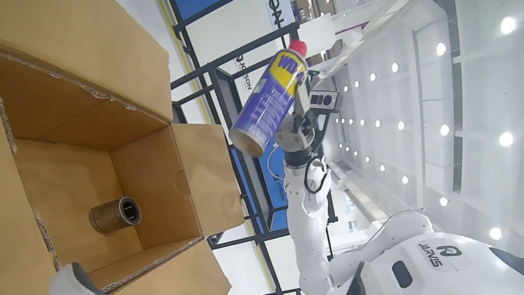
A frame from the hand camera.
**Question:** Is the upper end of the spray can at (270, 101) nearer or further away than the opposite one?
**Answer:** further away

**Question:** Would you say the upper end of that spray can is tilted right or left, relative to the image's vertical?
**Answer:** right

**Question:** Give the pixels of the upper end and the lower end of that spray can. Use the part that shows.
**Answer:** (304, 43) and (242, 151)

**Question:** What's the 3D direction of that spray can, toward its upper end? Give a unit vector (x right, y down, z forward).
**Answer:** x=0.47, y=-0.79, z=0.39

